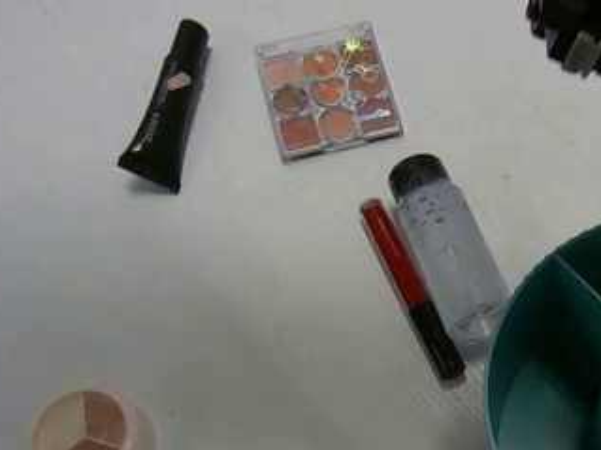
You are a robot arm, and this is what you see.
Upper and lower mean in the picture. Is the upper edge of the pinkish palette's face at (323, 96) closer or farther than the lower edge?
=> farther
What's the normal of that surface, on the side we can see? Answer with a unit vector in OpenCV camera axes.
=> (-0.24, -0.56, -0.80)
